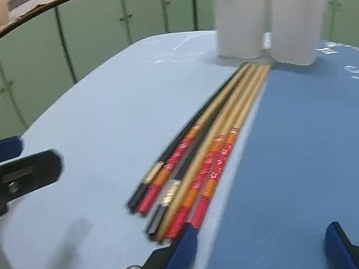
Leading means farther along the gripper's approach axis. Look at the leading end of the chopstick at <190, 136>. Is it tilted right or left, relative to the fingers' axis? right
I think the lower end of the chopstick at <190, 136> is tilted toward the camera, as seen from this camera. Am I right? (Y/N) Y
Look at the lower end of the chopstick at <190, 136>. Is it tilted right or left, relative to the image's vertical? left
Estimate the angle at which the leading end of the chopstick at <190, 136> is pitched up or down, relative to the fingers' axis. 32° up
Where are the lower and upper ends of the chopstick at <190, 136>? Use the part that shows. <138, 212> and <249, 64>
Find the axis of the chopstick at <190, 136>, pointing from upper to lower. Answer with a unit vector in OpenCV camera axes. (-0.49, 0.61, -0.63)
